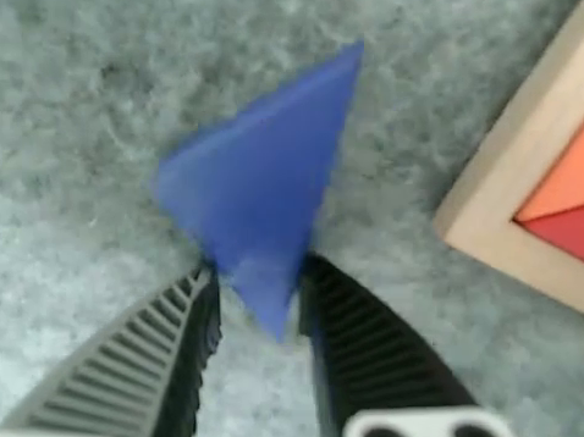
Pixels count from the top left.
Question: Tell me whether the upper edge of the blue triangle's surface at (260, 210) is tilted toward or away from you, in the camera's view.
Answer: Toward me

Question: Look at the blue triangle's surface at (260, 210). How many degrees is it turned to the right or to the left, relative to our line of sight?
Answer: 3° to the right

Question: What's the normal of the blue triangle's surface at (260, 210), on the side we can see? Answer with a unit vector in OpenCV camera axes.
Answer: x=0.10, y=0.50, z=-0.86

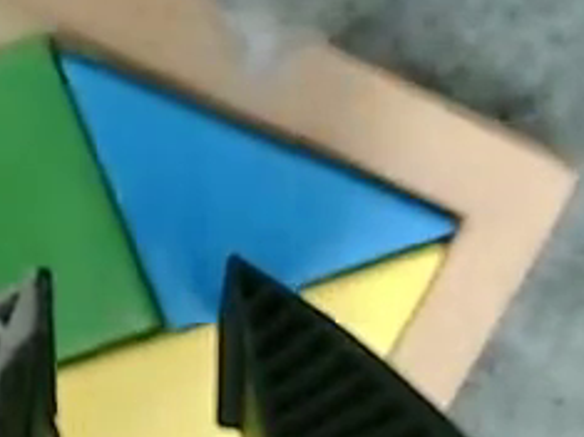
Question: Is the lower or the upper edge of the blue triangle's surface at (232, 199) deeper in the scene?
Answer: The lower edge

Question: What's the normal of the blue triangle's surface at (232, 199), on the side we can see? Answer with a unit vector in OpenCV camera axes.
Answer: x=0.16, y=0.28, z=-0.94

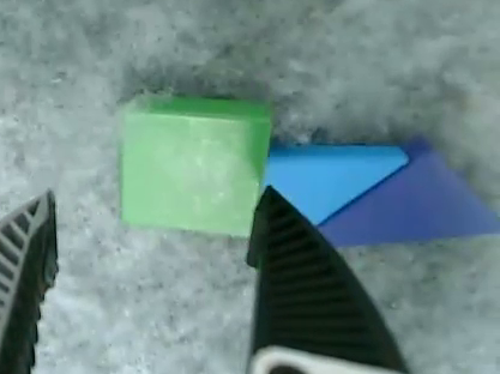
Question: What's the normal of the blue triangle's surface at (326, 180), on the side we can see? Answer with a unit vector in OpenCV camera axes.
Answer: x=0.25, y=0.61, z=-0.76

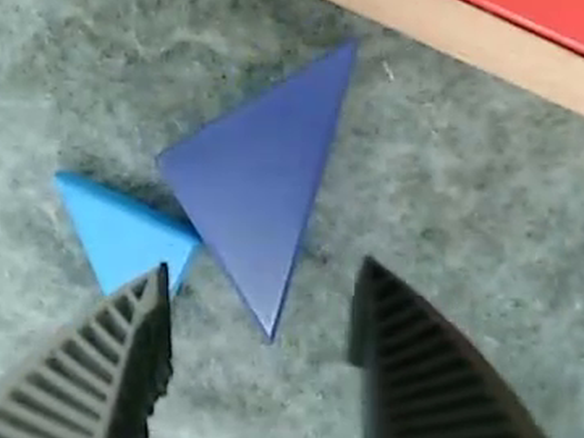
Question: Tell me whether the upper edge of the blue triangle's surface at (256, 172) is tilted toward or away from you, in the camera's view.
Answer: Toward me

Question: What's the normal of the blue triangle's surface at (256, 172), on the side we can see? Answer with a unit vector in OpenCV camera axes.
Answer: x=-0.03, y=0.27, z=-0.96

